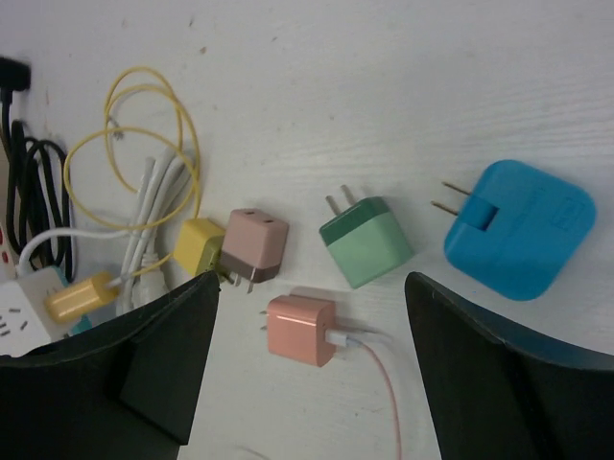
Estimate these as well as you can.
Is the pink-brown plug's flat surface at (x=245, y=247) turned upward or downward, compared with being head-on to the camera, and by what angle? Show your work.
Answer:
Normal (right, down, forward): (-0.49, 0.07, -0.87)
Result: 8 degrees down
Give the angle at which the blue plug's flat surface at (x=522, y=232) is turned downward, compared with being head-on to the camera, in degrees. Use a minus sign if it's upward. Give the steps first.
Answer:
Normal (right, down, forward): (-0.53, 0.09, -0.84)
Result: 6
